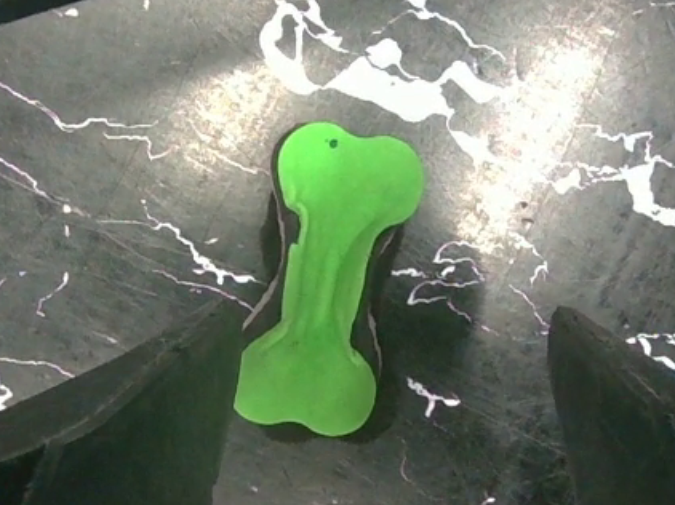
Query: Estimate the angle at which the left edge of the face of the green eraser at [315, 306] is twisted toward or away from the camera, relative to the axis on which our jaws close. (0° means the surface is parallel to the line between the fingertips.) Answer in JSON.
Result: {"direction": "toward", "degrees": 3}
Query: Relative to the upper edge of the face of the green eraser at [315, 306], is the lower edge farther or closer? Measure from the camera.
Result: Farther.
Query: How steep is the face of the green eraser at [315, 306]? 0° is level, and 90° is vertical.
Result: 8°.
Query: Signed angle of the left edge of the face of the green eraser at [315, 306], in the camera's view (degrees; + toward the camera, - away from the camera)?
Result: -4
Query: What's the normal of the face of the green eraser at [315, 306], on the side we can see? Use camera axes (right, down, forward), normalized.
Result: [-0.04, 0.27, -0.96]
